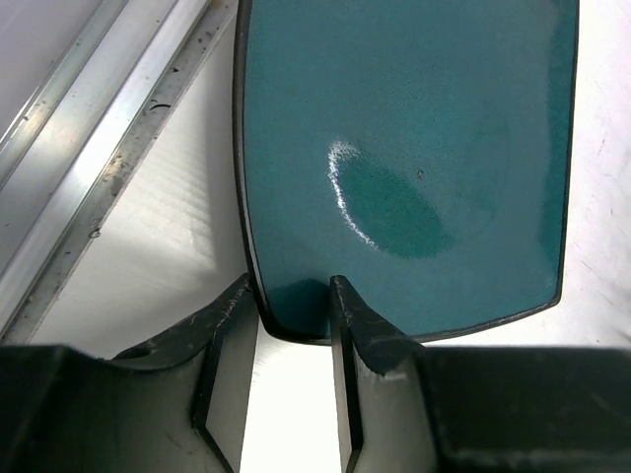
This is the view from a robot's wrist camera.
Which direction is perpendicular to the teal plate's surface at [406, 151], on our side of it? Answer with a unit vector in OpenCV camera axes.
(0.42, 0.04, -0.91)

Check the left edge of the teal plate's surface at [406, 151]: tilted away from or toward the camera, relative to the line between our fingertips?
toward the camera

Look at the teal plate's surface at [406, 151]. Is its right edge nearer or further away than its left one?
further away

